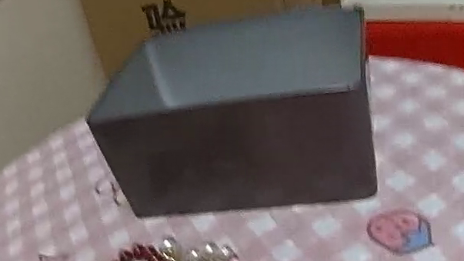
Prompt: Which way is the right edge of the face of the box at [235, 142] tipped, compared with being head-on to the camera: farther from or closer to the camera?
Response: Closer

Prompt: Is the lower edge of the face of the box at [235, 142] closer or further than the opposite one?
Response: Further

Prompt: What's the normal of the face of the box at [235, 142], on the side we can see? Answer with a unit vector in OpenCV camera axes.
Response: (-0.18, 0.60, -0.78)

